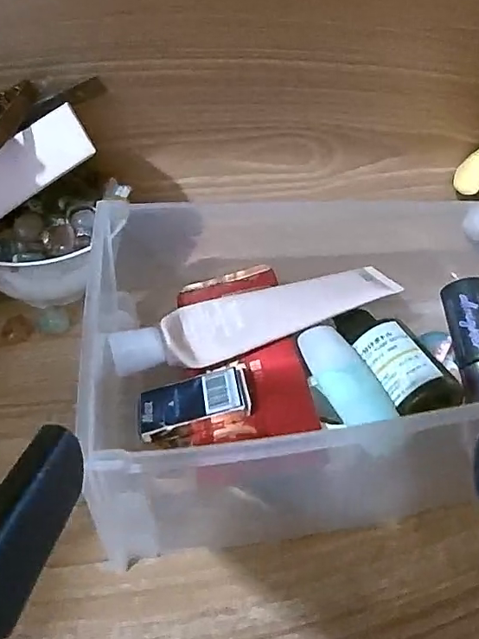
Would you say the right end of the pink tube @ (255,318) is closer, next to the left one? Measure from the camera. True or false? False.
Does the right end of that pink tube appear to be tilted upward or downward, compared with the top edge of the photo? Upward.
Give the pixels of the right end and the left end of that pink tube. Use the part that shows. (397,274) and (113,361)
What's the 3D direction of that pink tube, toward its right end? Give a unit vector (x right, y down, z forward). [0.94, -0.28, 0.21]
